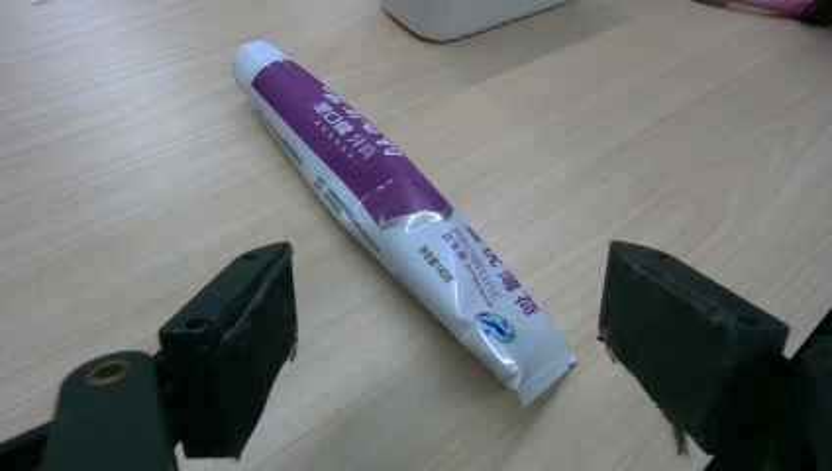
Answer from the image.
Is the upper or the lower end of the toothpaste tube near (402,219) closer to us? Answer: lower
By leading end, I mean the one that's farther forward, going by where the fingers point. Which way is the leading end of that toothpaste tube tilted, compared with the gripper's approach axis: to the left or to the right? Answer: left
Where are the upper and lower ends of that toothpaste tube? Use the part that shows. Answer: (240,49) and (557,382)
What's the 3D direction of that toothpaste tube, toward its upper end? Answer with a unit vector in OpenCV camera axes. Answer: [-0.62, -0.65, 0.43]
